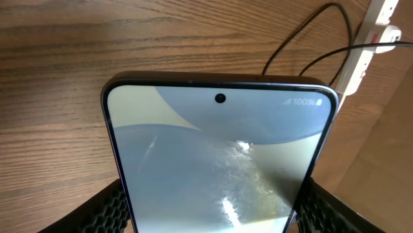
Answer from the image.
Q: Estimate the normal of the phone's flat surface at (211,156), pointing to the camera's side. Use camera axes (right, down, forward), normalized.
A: (0.00, 0.51, -0.86)
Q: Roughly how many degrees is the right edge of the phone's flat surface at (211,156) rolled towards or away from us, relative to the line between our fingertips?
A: 1 degree away.
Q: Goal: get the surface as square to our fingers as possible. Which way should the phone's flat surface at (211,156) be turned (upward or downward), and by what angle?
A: Turn it 5 degrees up.
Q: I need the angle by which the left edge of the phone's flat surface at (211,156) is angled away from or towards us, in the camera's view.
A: 2 degrees towards.
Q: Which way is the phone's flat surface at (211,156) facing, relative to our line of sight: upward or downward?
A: Down.
